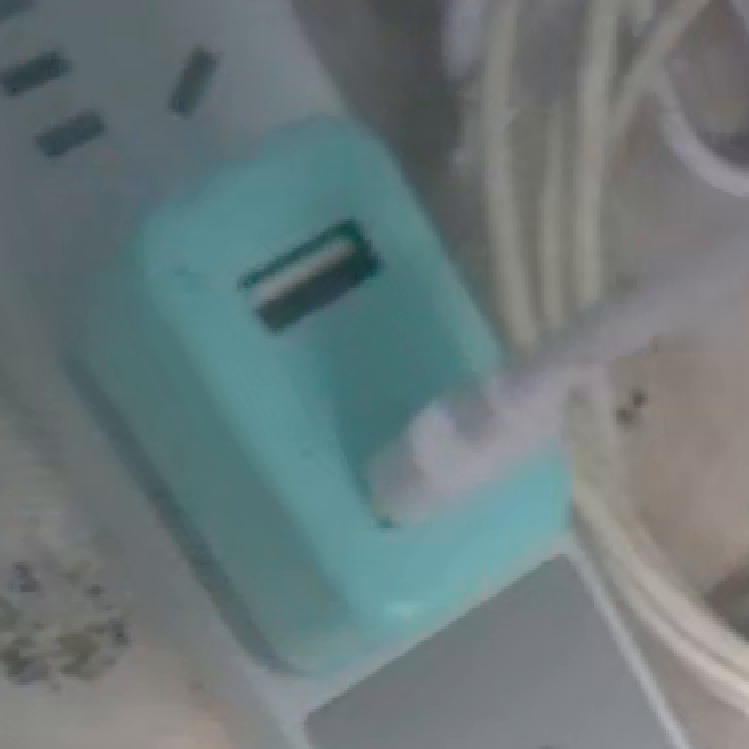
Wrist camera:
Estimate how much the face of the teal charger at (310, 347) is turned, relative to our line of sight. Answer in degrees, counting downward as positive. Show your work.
Normal (right, down, forward): (0.22, -0.19, -0.96)
Result: -12

